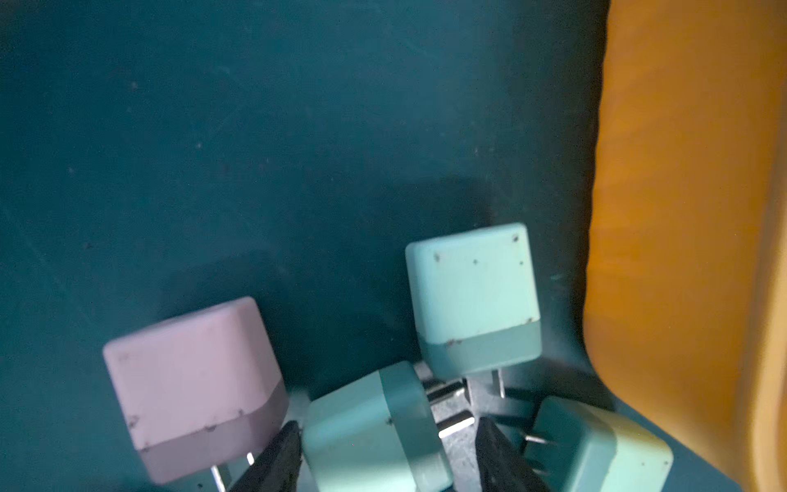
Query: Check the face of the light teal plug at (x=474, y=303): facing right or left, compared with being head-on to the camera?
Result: Right.
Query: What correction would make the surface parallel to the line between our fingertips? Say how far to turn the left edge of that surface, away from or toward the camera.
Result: Turn it away from the camera by 6 degrees.
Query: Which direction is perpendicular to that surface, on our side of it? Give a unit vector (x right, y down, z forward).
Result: [0.11, 0.05, -0.99]
